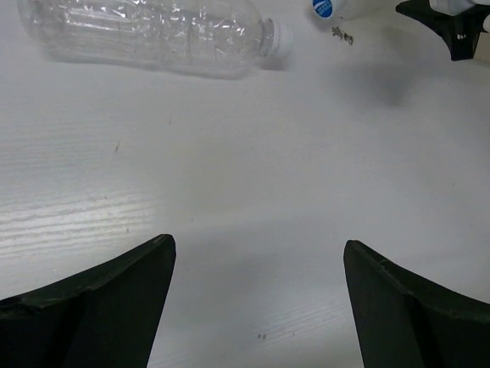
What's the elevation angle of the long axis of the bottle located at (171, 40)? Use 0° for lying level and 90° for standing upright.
7 degrees.
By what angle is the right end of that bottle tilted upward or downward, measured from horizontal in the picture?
Down by 4 degrees.
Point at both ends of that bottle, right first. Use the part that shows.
(291, 47) and (24, 30)
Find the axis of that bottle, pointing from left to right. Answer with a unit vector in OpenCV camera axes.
x=0.98, y=-0.05, z=0.20
